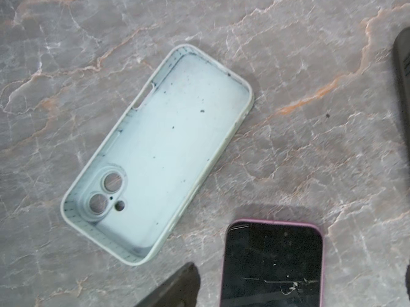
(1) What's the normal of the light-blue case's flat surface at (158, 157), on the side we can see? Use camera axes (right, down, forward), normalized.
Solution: (-0.40, -0.13, -0.91)
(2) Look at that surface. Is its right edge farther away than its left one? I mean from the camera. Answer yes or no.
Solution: No.
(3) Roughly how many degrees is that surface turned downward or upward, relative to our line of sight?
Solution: Upward by 8°.
